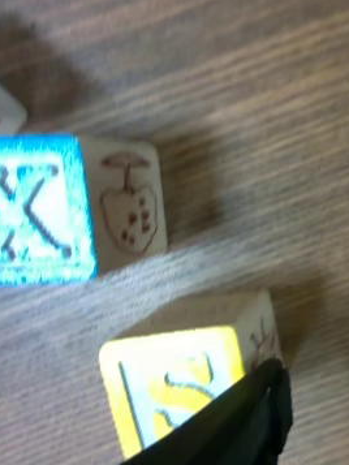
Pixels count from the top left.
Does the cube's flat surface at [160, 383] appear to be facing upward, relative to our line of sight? no
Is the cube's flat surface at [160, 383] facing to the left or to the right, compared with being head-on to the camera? left
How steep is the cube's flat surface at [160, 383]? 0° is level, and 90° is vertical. 3 degrees
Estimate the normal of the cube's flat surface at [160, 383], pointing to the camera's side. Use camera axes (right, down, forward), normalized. (-0.45, 0.09, -0.89)
